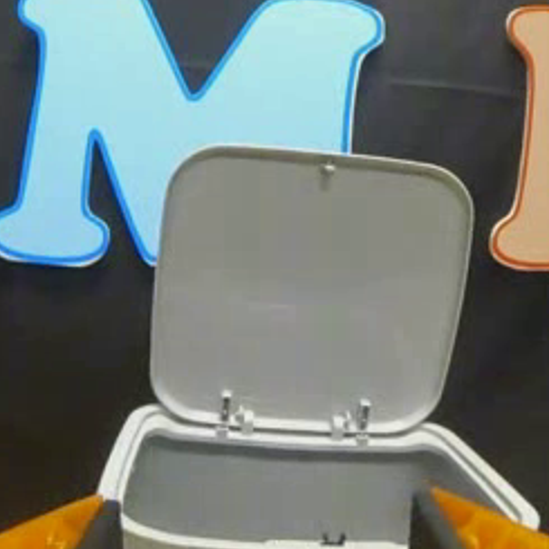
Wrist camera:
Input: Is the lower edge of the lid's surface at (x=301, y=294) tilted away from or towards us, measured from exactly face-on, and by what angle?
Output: 18 degrees away
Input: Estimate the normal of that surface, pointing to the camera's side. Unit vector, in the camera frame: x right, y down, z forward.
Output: (0.05, 0.27, -0.96)
